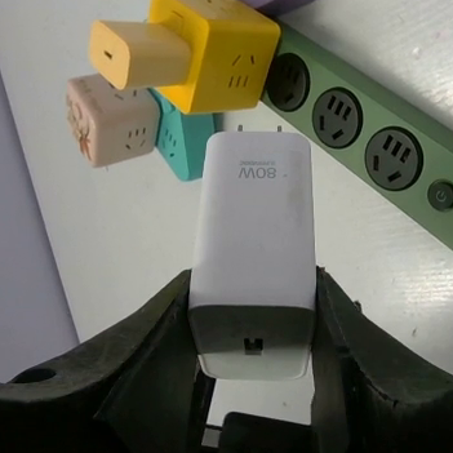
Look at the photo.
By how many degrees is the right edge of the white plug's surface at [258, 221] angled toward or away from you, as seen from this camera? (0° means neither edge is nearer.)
0°
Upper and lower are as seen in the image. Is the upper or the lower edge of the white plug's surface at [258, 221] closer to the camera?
Lower
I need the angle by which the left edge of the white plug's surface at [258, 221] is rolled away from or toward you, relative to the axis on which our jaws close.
2° toward
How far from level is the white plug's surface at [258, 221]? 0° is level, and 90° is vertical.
66°
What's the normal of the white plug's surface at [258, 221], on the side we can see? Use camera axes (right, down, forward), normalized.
(-0.05, -0.62, -0.78)
